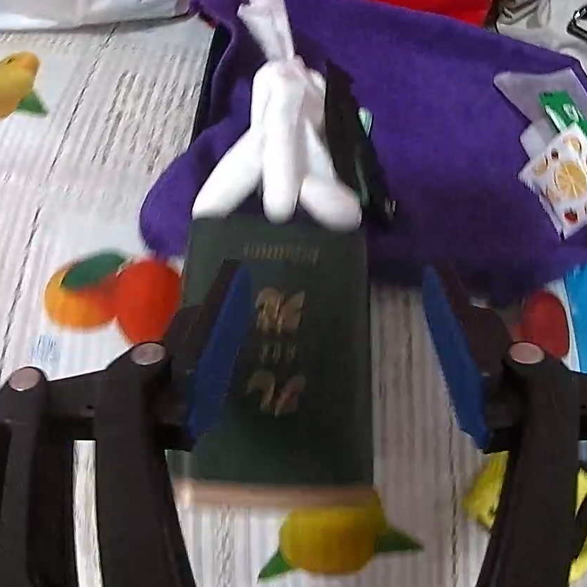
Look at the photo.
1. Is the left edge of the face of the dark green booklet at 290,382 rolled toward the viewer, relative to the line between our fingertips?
yep
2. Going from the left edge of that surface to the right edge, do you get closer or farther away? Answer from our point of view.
farther away
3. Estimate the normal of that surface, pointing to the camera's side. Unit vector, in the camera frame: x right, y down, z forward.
(0.17, -0.25, -0.95)
